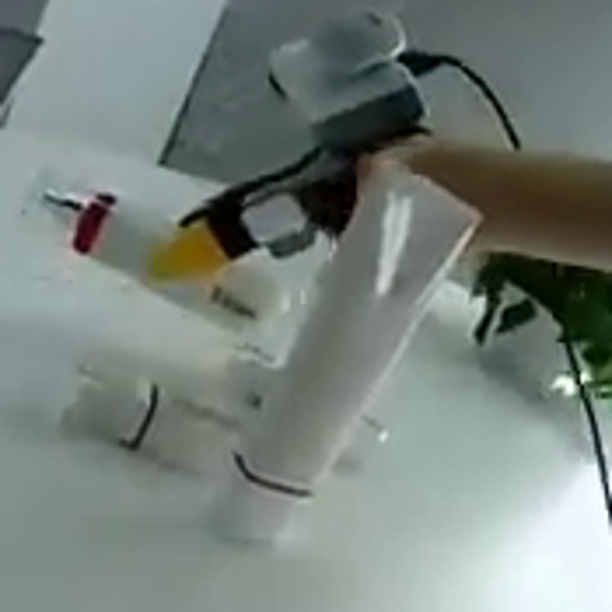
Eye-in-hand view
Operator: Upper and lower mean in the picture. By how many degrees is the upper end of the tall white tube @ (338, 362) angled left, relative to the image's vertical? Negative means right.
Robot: -29
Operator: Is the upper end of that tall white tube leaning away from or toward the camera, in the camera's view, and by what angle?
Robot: 15° toward the camera
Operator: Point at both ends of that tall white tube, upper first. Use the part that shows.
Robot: (433, 185) and (234, 540)
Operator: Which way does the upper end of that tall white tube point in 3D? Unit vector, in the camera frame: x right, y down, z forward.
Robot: (0.46, -0.86, -0.20)
